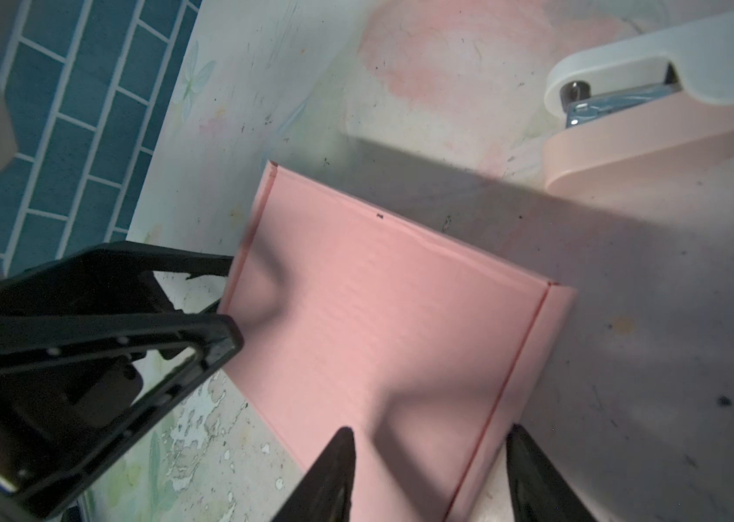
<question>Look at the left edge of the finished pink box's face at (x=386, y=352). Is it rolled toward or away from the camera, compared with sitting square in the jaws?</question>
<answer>away</answer>
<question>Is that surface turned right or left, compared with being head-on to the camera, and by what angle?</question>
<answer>36° left</answer>
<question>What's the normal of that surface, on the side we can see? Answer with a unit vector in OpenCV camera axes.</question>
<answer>[-0.63, -0.18, -0.75]</answer>
